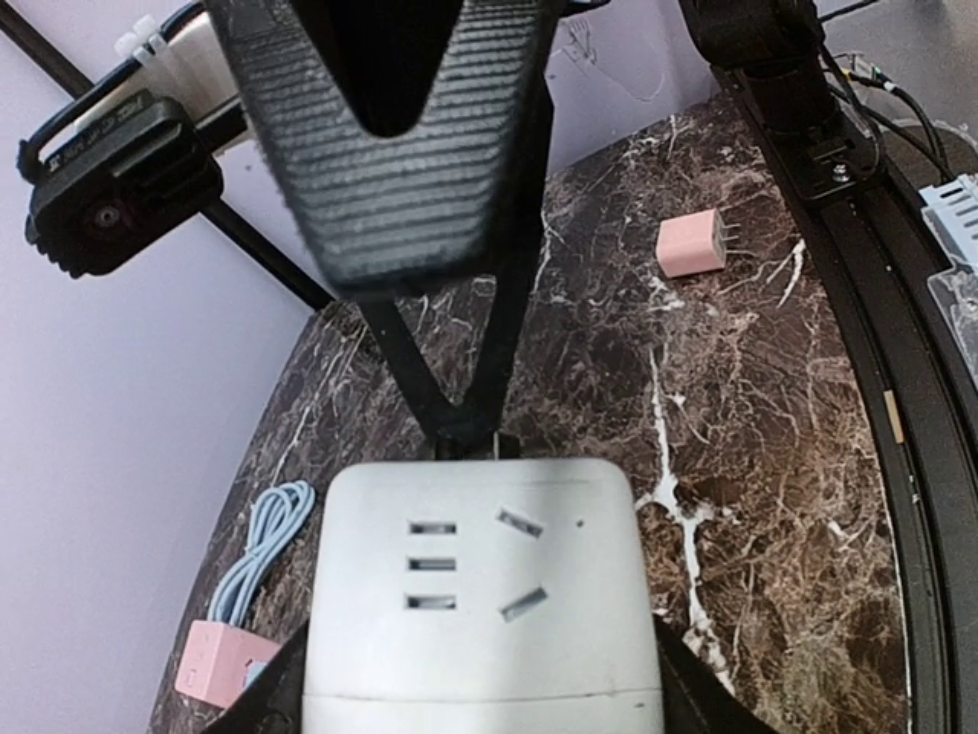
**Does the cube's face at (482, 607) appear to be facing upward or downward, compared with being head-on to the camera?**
Up.

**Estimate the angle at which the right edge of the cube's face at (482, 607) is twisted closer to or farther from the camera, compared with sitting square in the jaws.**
0 degrees.

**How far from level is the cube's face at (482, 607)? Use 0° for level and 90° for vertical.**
37 degrees.

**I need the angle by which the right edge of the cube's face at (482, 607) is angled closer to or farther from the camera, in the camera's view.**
1 degree closer.

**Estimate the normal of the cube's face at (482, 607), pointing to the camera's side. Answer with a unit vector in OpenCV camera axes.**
x=-0.01, y=-0.63, z=-0.77

